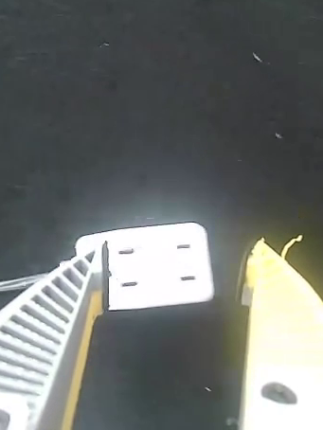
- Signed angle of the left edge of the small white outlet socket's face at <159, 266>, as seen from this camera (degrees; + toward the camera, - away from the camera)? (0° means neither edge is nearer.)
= 6
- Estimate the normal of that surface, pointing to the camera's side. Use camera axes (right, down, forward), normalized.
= [0.11, -0.23, -0.97]
